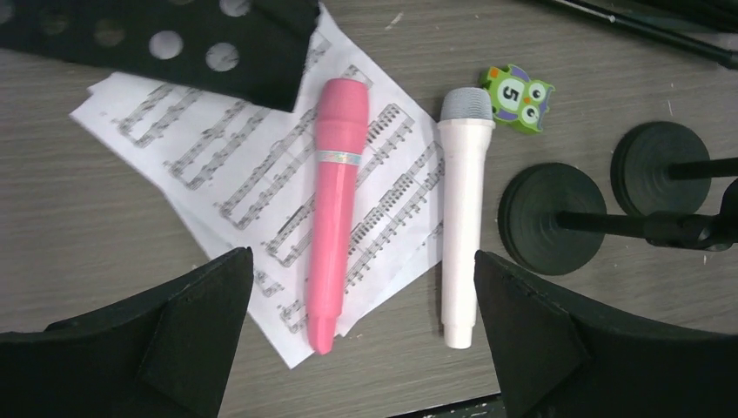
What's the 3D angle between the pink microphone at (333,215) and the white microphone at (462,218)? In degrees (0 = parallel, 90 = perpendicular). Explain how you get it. Ends: upper (347,79); lower (319,353)
Axis, lower to upper (right, down, forward): [0.11, -0.99, -0.07]
Other ends: upper (467,88); lower (456,348)
Other axis, lower to upper: [0.02, -1.00, -0.09]
Result: 5 deg
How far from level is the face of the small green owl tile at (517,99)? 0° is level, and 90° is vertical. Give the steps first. Normal (right, down, forward): [0.17, 0.02, -0.99]
Up: [0.16, 0.01, -0.99]
Result: 1 deg
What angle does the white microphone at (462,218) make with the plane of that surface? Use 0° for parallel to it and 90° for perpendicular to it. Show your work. Ends: upper (467,88); lower (456,348)
Axis, lower to upper (right, down, forward): [0.02, -1.00, -0.09]
Other normal: [0.17, 0.02, -0.99]
Result: 4 deg
